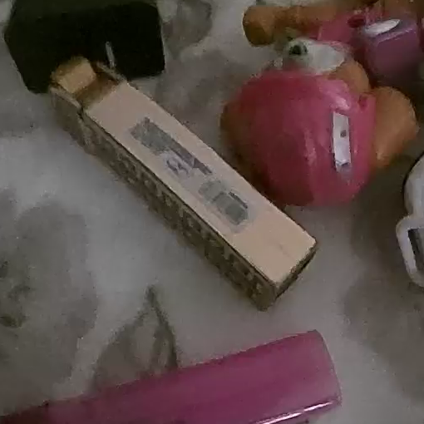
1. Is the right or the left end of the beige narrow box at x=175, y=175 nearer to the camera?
Right.
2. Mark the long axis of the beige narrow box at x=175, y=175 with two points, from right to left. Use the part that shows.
x=293, y=283 and x=55, y=71
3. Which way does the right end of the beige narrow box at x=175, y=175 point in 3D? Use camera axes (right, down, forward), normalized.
(0.71, 0.65, -0.27)
